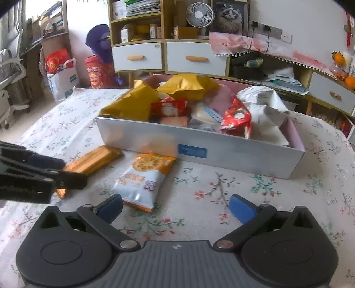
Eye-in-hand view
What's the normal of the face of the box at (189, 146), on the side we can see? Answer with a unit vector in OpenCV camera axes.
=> (-0.27, 0.59, -0.76)
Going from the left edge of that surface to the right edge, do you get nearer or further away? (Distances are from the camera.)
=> nearer
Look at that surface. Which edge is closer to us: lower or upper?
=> upper
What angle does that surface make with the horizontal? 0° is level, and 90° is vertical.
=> 90°
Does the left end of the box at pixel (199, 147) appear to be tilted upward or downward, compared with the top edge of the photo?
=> up
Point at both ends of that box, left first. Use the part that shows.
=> (95, 129) and (302, 168)
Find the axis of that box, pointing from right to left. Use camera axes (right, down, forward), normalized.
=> (-0.96, -0.18, 0.20)
